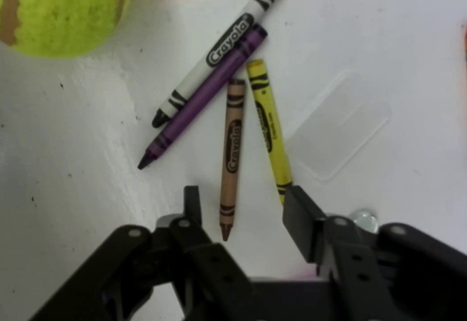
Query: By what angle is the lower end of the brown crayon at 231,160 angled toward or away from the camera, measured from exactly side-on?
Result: away by 19°
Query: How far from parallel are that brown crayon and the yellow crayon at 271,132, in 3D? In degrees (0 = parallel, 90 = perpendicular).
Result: 19°
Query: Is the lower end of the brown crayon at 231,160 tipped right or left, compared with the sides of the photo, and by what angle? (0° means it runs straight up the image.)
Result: left by 4°
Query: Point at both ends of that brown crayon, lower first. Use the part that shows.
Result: 225,241 and 236,79
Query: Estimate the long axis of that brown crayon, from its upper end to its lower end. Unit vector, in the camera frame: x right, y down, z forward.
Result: x=-0.07, y=0.95, z=0.31
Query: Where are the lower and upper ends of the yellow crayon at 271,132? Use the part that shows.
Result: 289,203 and 254,59
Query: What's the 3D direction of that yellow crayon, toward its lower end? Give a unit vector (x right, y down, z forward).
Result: x=0.26, y=0.90, z=0.35
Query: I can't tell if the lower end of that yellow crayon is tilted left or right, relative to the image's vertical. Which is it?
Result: right
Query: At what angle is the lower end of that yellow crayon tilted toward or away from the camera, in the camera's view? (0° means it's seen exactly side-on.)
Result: away by 18°
